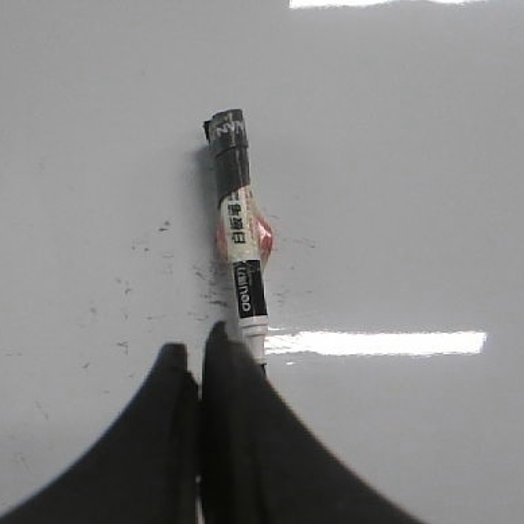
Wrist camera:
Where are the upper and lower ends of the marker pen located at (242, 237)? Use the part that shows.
(223, 111) and (261, 363)
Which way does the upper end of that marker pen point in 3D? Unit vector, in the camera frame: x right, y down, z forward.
x=-0.15, y=-0.98, z=0.13
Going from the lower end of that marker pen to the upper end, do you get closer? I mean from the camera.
No.
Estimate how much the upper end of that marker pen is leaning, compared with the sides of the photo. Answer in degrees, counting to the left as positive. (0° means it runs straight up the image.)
9
